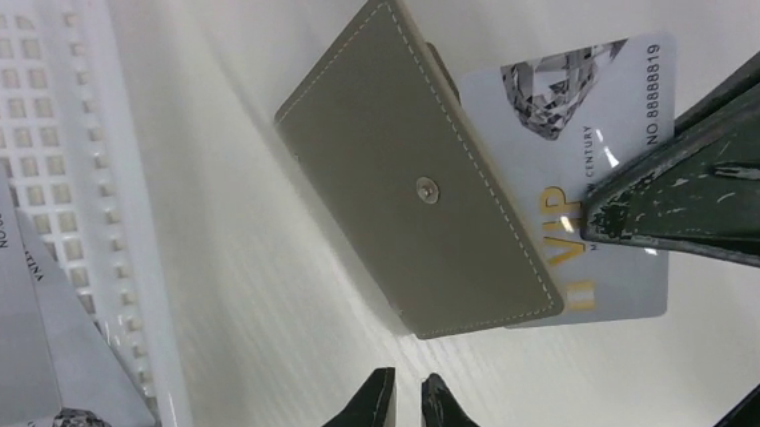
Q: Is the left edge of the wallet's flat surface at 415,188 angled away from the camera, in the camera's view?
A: Yep
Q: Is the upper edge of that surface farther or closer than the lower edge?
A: Closer
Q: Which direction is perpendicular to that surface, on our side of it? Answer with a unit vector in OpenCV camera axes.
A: x=-0.64, y=0.49, z=-0.59
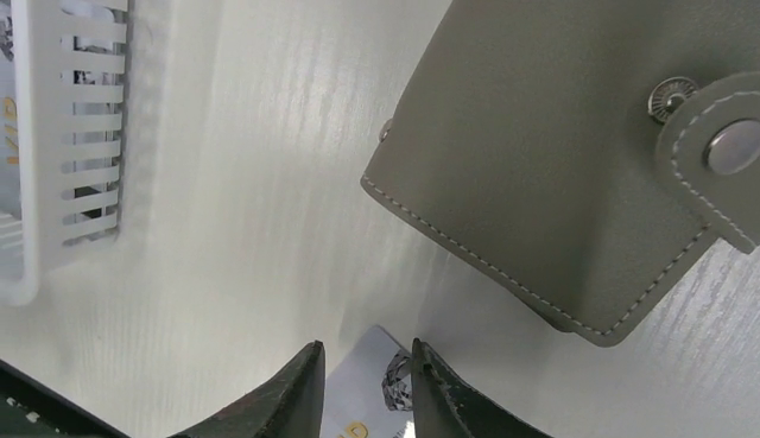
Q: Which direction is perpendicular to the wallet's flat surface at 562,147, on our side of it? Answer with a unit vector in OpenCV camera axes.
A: x=-0.40, y=0.17, z=-0.90
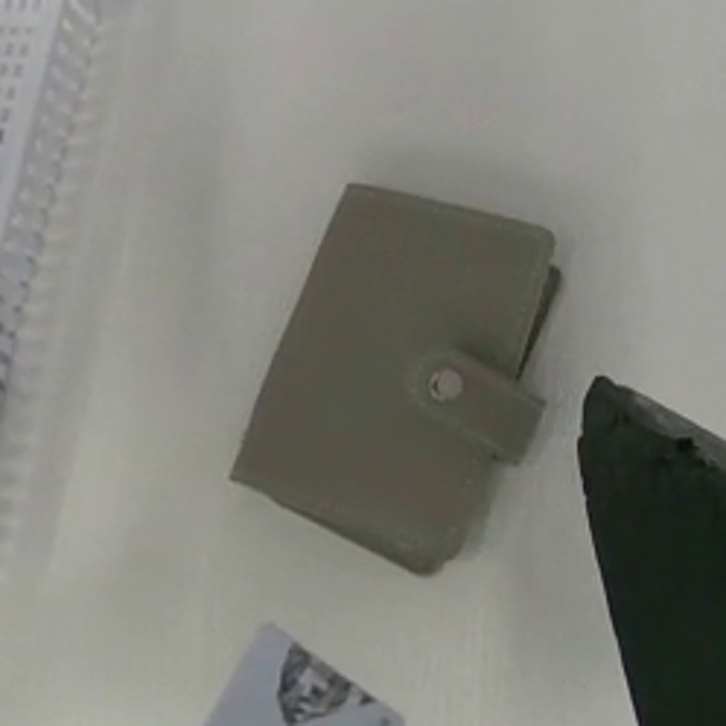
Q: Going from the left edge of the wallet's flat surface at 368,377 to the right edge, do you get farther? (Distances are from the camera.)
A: Nope
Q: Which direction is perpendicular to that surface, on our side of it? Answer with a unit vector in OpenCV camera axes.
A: x=-0.30, y=-0.19, z=-0.93
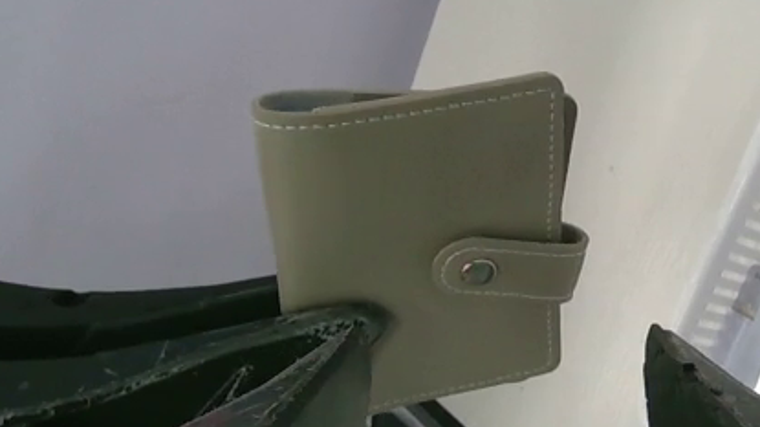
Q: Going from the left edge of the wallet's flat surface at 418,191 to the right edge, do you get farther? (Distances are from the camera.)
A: Yep
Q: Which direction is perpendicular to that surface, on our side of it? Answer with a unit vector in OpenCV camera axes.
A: x=0.09, y=0.55, z=-0.83
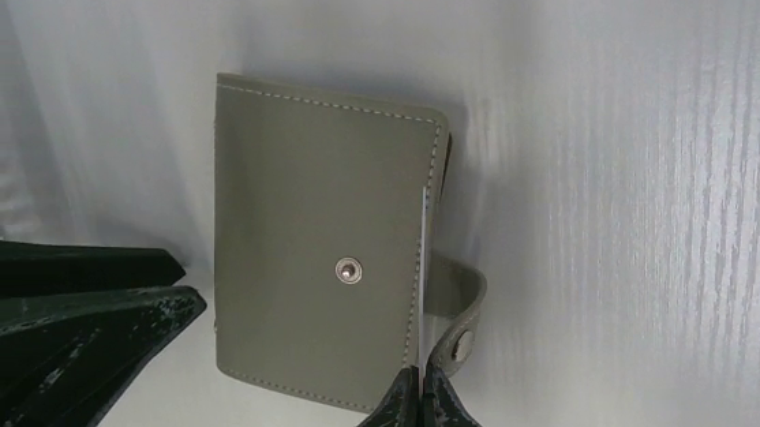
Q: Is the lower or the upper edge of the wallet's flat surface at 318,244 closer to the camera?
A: The upper edge
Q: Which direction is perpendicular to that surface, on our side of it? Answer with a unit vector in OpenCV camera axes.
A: x=-0.33, y=0.21, z=-0.92
